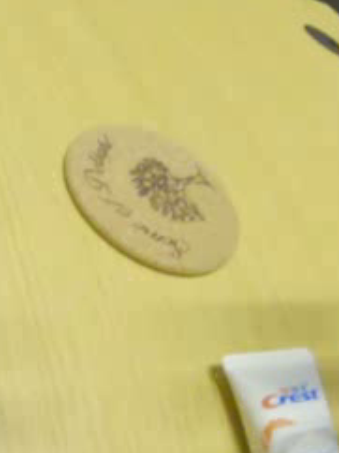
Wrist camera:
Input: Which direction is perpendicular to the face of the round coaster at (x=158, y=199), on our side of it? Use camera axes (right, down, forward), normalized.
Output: x=0.48, y=-0.59, z=-0.65
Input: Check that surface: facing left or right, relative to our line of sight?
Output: right
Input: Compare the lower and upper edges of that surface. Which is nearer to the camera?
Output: the lower edge
